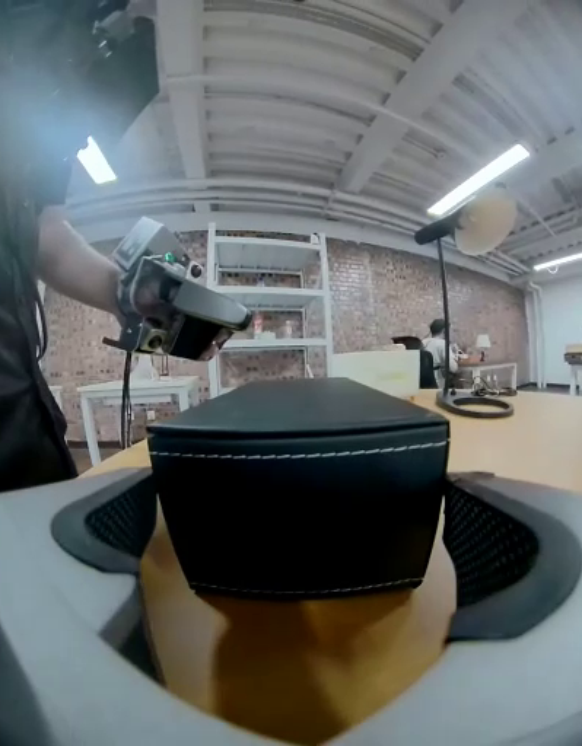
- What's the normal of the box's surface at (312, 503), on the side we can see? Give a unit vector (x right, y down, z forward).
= [-0.05, 0.04, -1.00]
